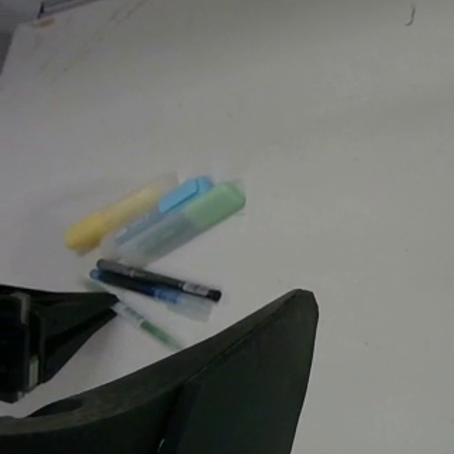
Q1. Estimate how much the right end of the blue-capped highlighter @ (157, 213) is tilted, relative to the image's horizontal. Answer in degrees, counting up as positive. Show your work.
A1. Ends: right (210, 176); left (100, 252)
Result: 35

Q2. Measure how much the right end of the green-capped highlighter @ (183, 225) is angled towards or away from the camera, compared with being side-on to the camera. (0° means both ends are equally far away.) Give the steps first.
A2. Ends: right (243, 189); left (118, 264)
Axis, left to right (right, down, forward): (0.72, -0.45, -0.53)
Result: 35 degrees towards.

